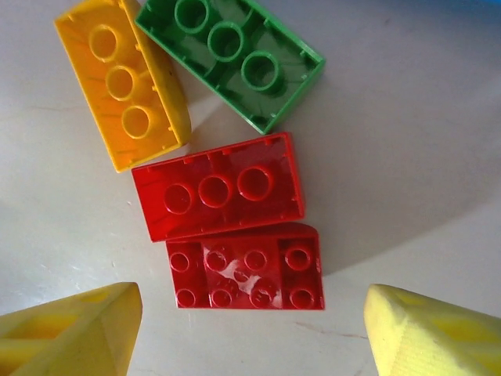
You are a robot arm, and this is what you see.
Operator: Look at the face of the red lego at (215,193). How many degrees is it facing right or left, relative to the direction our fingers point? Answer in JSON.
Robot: {"direction": "left", "degrees": 12}
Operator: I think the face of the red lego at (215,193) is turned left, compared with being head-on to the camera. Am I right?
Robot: Yes
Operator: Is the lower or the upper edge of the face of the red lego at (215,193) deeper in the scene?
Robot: Lower
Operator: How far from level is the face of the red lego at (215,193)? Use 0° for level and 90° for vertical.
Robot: 1°
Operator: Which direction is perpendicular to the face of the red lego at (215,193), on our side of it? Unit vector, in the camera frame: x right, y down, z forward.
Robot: (-0.21, 0.20, -0.96)
